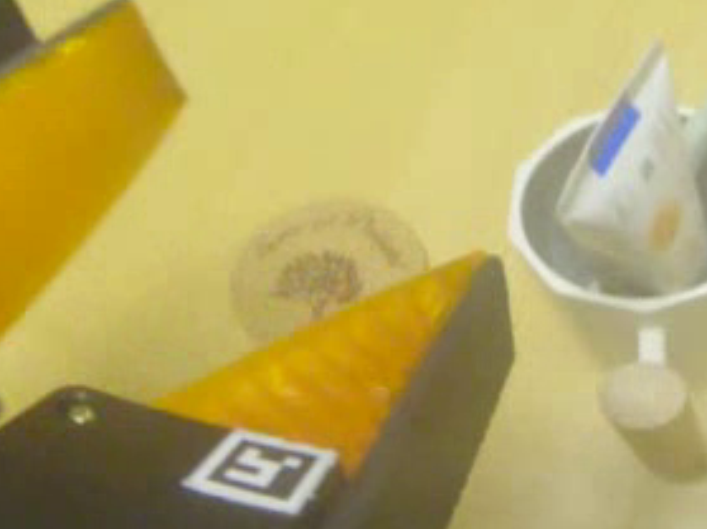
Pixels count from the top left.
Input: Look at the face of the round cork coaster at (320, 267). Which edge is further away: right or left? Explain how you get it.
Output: Normal (right, down, forward): x=-0.38, y=-0.43, z=-0.82
Result: left
